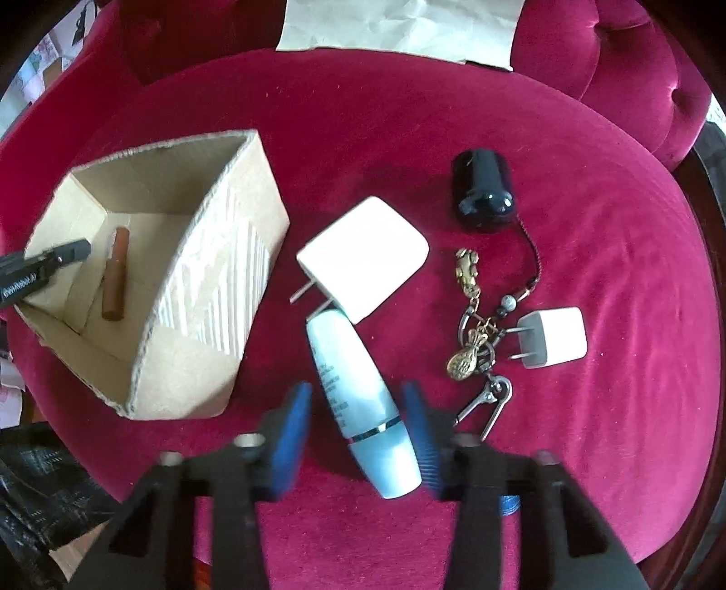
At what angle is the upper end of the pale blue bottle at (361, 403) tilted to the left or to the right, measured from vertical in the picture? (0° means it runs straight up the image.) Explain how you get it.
Ends: upper (320, 308); lower (404, 495)
Result: left by 24°
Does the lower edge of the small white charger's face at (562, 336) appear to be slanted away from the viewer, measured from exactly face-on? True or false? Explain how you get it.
Normal (right, down, forward): (-0.05, -0.32, -0.95)
Result: false
